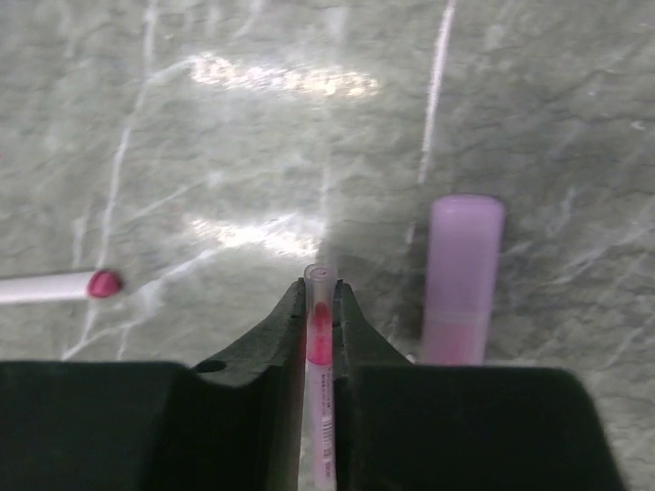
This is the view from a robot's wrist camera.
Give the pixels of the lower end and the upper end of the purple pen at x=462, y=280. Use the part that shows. x=453, y=368 and x=471, y=194
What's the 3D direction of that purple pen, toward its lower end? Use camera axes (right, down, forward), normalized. x=0.01, y=0.95, z=0.31
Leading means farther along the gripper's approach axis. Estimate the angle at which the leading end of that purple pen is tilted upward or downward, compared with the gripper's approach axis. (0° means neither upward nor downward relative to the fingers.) Up by 58°.
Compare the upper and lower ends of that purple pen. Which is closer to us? Upper.
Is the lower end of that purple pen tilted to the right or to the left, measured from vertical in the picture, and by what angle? Left by 6°.
